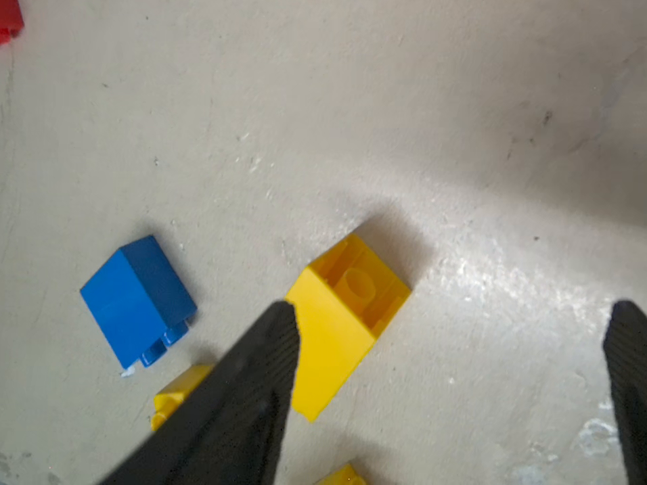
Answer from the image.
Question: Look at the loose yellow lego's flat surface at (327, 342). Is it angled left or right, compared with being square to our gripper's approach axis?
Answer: left

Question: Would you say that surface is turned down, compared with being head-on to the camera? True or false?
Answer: true

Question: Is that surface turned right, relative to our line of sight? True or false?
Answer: false

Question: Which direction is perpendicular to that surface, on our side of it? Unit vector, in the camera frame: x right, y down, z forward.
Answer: (-0.51, 0.31, -0.80)

